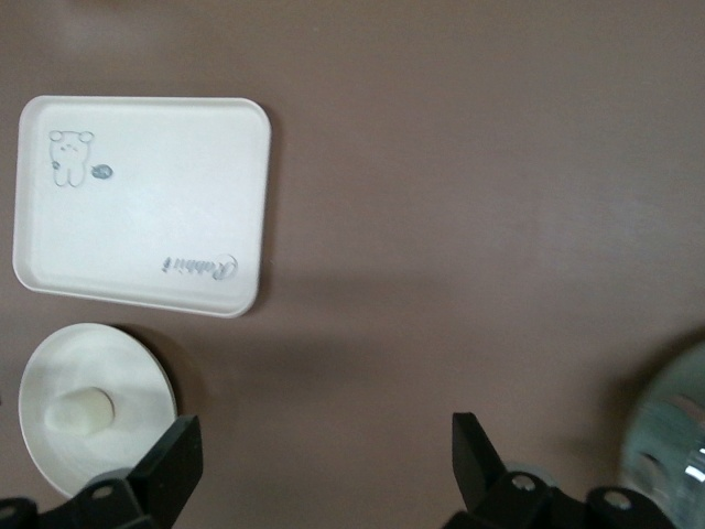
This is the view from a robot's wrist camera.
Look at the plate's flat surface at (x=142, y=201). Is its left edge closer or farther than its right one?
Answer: farther
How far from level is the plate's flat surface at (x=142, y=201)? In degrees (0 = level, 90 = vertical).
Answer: 0 degrees
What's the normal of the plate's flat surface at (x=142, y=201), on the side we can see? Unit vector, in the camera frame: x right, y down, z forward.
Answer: (-0.22, 0.03, -0.97)
